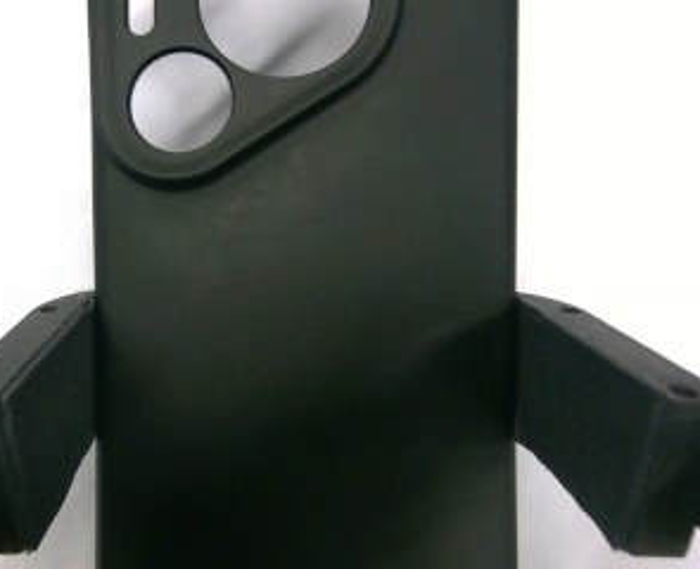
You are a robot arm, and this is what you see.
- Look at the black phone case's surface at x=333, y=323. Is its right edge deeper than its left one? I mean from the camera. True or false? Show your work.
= Normal (right, down, forward): (0.19, 0.06, -0.98)
Result: True.
